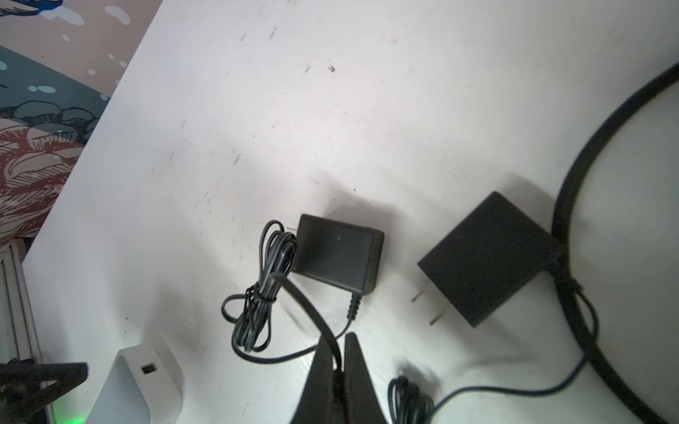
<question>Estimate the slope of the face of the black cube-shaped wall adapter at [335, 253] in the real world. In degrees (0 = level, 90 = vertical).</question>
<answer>1 deg</answer>
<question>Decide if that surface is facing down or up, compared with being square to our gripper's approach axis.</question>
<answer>up</answer>
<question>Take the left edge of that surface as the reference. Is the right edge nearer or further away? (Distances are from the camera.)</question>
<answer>nearer</answer>
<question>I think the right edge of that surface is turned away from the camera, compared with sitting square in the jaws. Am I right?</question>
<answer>no</answer>
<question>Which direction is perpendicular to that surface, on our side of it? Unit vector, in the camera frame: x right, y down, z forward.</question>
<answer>(-0.38, -0.18, -0.91)</answer>
